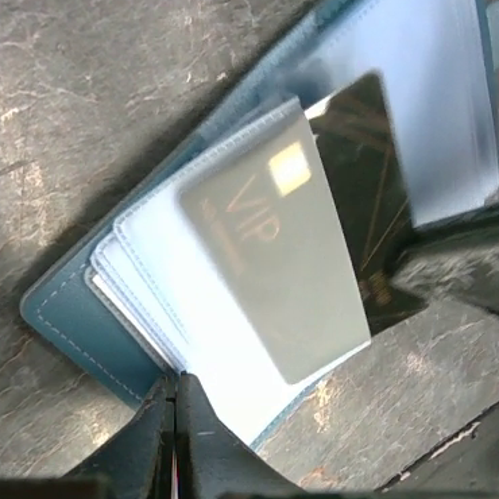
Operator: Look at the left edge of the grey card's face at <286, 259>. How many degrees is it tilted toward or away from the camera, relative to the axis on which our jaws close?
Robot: 18° toward
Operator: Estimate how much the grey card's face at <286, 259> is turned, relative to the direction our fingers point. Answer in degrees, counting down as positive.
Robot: -15
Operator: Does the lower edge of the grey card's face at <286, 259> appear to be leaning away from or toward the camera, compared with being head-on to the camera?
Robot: away
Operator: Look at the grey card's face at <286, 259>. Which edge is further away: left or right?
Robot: right
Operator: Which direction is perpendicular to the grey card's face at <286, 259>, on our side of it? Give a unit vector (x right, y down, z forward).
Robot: [0.42, 0.43, -0.80]
